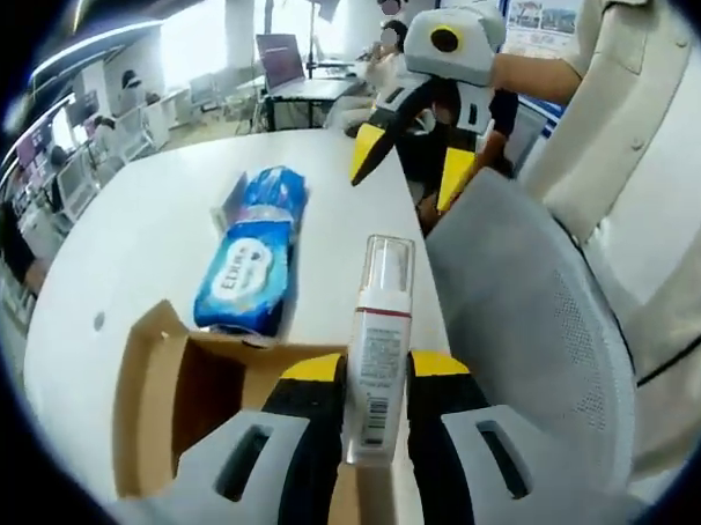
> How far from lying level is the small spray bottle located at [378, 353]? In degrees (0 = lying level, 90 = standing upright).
13 degrees.
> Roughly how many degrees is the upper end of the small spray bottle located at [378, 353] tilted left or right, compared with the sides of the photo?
Right by 6 degrees.
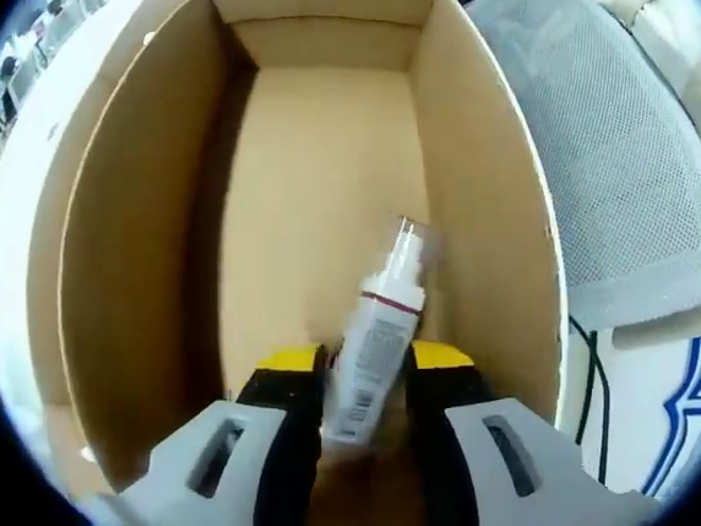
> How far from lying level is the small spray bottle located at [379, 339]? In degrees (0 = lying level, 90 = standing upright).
4 degrees.
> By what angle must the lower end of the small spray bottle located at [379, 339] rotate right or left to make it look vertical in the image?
Turn it right by 20 degrees.
